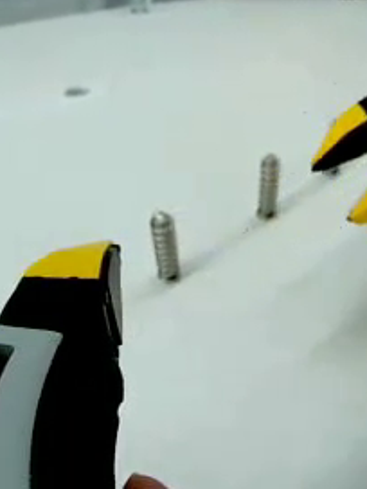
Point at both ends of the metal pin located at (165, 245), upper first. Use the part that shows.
(160, 211) and (170, 280)
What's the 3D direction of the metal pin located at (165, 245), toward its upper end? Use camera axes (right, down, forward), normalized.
(-0.05, -0.70, -0.71)
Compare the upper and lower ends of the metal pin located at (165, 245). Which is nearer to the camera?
Upper.
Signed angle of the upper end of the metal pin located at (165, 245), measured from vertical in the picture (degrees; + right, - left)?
-8
